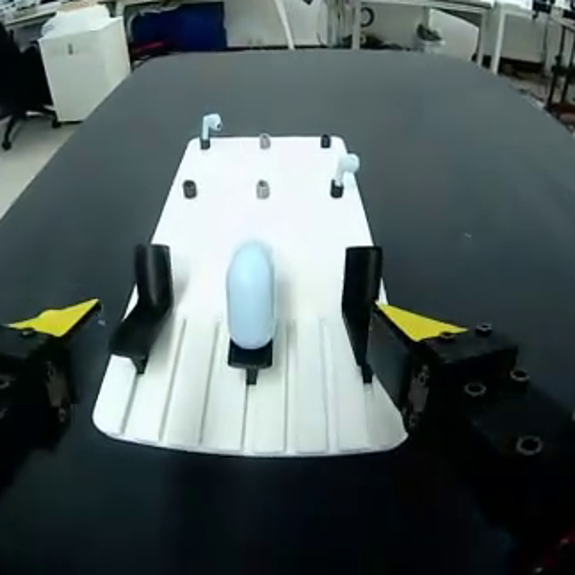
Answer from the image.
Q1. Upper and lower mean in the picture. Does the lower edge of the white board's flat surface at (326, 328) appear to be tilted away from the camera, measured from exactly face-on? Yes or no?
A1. No.

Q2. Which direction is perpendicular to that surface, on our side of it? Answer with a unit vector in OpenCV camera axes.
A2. [0.02, -0.63, -0.78]

